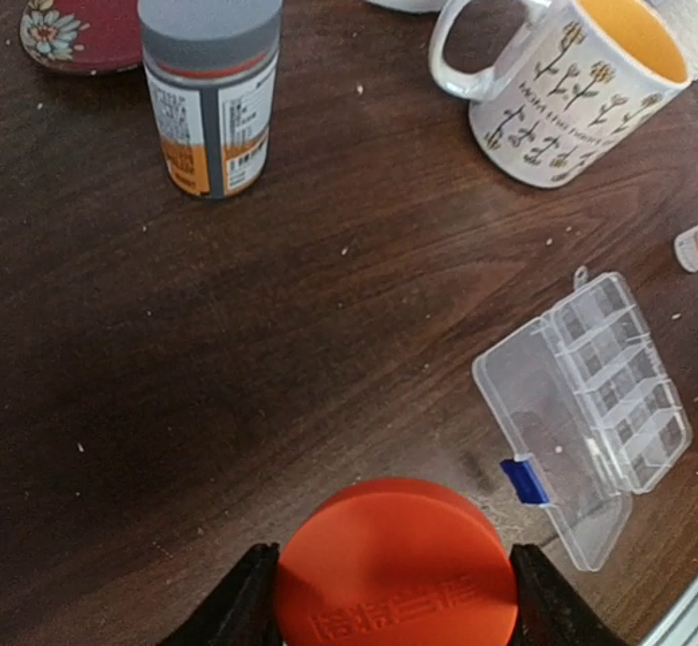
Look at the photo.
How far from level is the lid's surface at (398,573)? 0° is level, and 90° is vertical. 18 degrees
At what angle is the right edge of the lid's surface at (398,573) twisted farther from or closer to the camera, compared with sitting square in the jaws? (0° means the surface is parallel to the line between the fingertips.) 1 degree closer
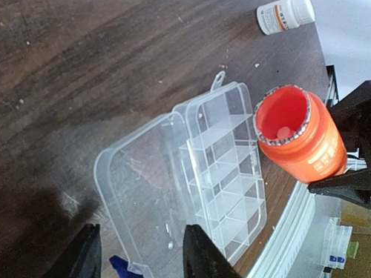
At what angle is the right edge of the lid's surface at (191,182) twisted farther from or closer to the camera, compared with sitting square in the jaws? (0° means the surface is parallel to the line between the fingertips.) 30 degrees farther
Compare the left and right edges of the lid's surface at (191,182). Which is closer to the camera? left
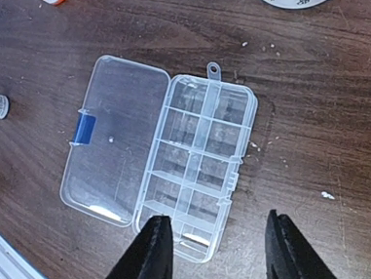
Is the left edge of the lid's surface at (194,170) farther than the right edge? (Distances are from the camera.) yes
